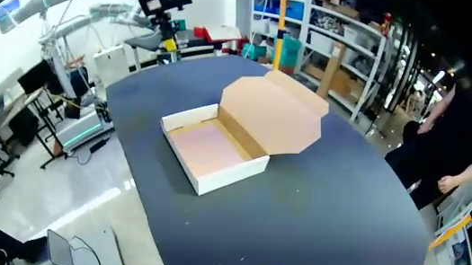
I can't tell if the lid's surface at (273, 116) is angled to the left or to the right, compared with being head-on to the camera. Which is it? left
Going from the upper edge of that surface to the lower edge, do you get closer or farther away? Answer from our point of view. closer
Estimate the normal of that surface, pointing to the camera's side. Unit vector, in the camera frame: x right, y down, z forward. [-0.30, -0.58, -0.76]
